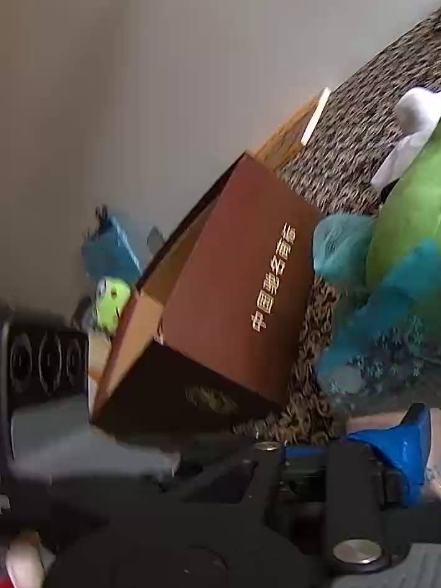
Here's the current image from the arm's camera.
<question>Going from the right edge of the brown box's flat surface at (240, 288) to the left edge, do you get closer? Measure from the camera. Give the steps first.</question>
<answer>Normal (right, down, forward): (0.46, -0.38, -0.80)
Result: yes</answer>
